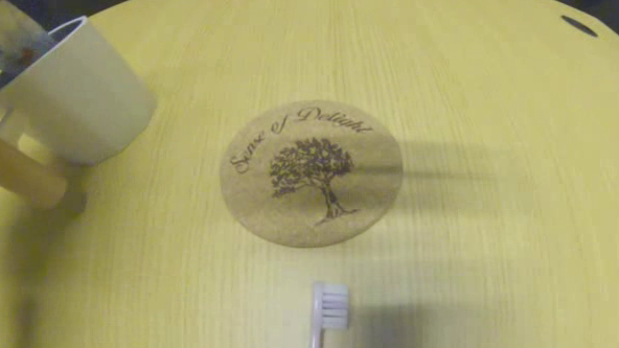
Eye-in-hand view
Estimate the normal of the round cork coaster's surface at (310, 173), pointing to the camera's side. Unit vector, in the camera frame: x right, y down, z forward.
[-0.12, -0.48, -0.87]

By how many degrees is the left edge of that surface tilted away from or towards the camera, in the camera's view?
Away from the camera by 8°.

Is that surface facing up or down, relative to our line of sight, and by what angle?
Up by 29°.

